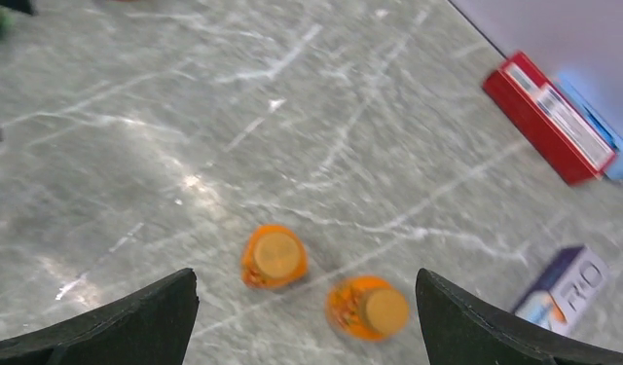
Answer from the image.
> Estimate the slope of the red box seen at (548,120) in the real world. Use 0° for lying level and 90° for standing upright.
0 deg.
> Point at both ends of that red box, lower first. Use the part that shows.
(598,178) and (501,65)
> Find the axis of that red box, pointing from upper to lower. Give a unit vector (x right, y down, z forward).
[0.66, 0.75, -0.09]
